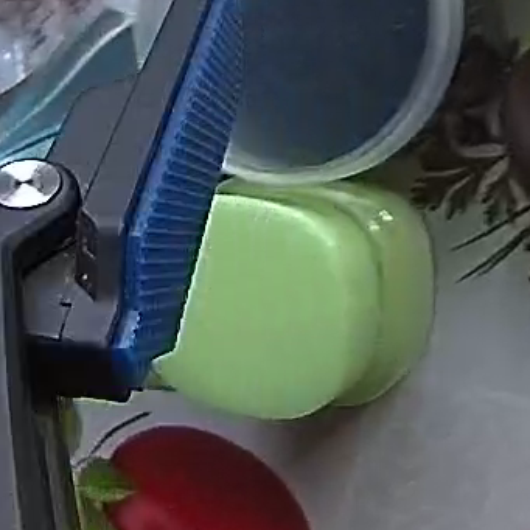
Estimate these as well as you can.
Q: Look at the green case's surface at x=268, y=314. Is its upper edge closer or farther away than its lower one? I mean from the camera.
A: closer
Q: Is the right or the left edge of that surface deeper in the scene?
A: the left edge
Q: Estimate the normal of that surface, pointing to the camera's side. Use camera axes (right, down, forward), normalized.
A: [-0.44, 0.13, -0.89]
